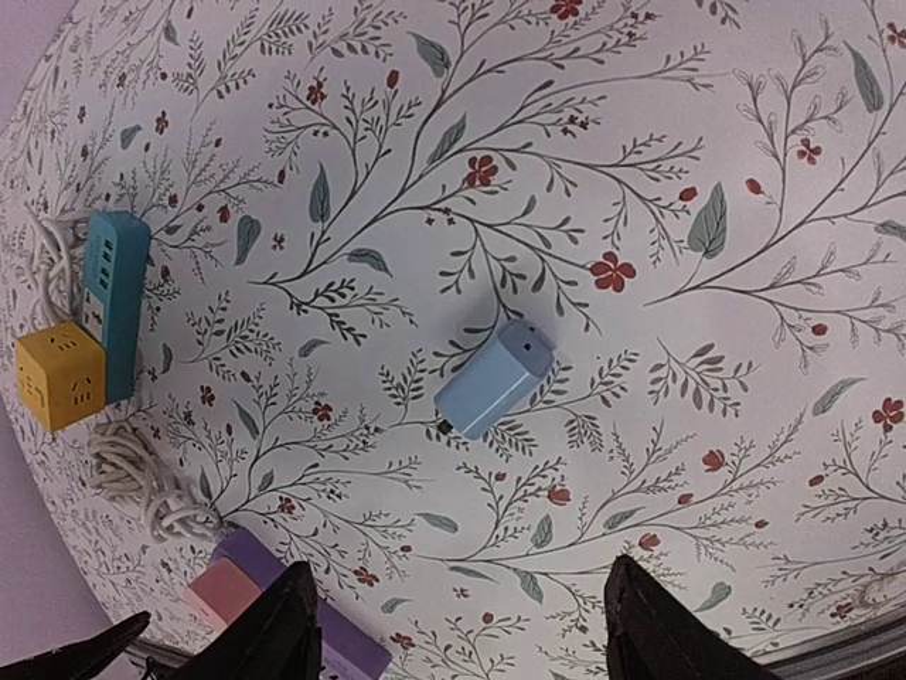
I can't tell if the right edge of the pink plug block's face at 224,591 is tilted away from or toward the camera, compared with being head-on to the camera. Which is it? Away from the camera.
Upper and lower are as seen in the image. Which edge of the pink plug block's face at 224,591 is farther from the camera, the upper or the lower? The upper edge.
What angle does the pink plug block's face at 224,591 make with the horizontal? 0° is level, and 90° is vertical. 89°.
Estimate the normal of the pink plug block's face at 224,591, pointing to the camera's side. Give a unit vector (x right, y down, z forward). (0.55, -0.73, -0.41)
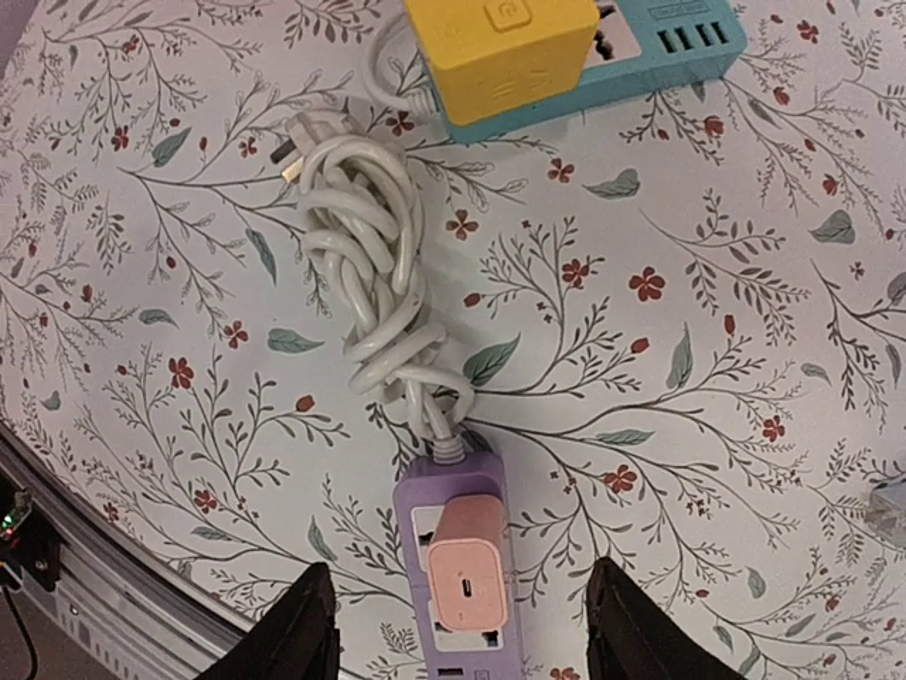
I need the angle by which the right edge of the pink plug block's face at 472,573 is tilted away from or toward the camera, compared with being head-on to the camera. 6° toward the camera.
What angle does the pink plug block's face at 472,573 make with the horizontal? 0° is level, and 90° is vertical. 1°.
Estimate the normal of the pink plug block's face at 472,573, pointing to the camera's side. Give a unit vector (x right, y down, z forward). (-0.13, 0.06, -0.99)
